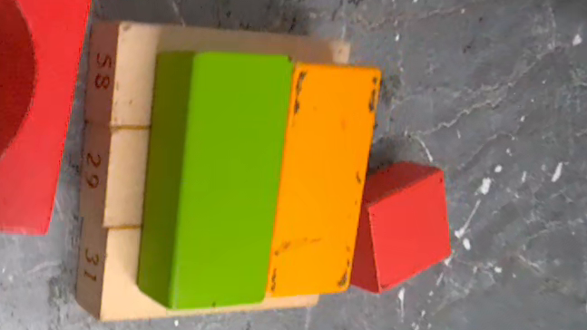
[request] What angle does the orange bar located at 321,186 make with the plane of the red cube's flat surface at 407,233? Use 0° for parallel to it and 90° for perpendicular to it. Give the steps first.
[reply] Ends: upper 336,64; lower 305,305
Axis, lower to upper (right, down, forward): (0.11, -0.98, -0.14)
Other normal: (0.70, 0.15, -0.70)
Result: 1 degree
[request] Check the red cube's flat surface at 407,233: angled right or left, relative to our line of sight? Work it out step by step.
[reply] Normal (right, down, forward): (0.70, 0.15, -0.70)
Result: Right
